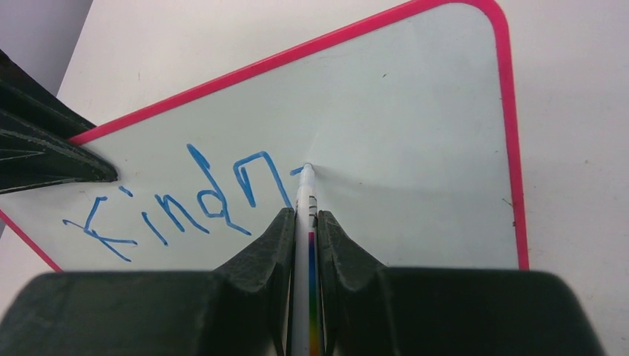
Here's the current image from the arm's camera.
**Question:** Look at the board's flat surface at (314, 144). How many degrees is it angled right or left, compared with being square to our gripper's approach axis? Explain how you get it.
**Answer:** Normal (right, down, forward): (-0.09, 0.48, -0.87)
Fingers: (-0.01, -0.77, 0.64)
Result: Left by 6°.

